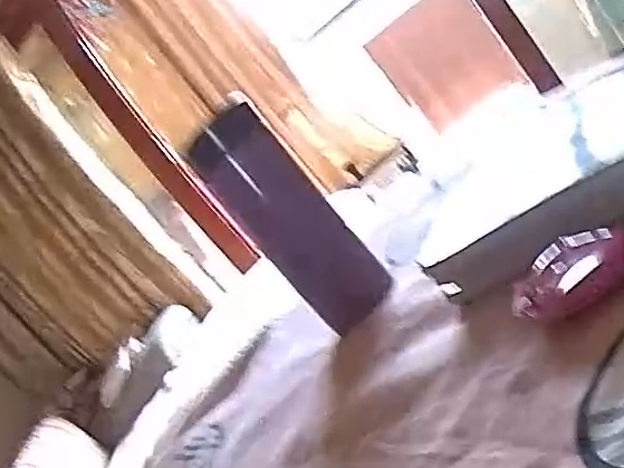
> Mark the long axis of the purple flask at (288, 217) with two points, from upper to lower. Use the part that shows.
(212, 120) and (370, 313)
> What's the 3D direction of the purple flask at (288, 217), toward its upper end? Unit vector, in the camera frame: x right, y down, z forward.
(-0.67, -0.74, -0.04)
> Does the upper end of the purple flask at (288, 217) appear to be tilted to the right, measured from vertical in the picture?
no
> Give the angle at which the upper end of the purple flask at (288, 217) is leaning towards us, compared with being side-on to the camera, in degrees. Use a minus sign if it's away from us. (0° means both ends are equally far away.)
0
